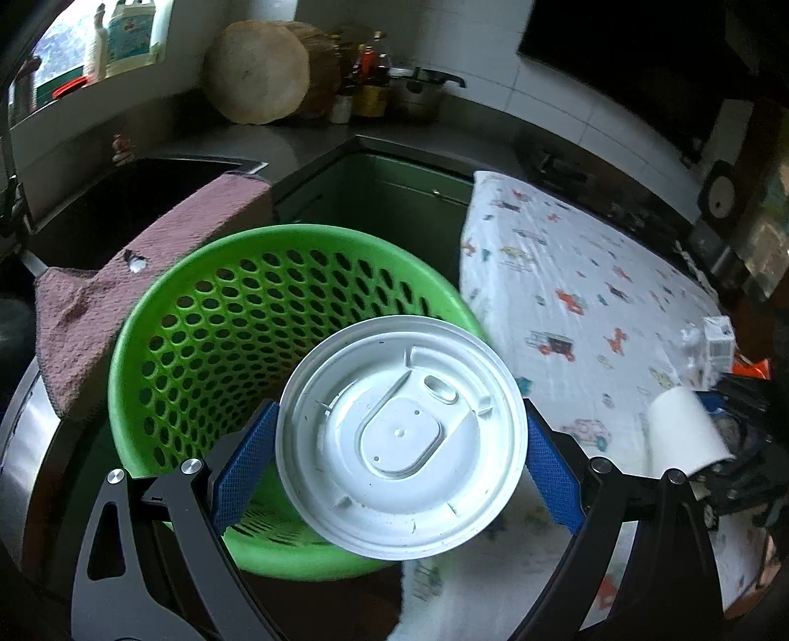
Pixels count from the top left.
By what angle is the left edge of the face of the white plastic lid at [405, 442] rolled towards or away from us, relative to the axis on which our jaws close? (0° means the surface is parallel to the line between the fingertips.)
Away from us by 6°.
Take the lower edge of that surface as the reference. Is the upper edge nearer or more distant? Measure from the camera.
More distant.
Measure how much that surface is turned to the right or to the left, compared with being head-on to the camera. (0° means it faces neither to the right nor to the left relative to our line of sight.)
To the left by 4°.
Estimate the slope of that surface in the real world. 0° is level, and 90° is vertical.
19°.
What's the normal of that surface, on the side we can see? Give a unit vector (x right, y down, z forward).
(-0.11, -0.54, -0.83)
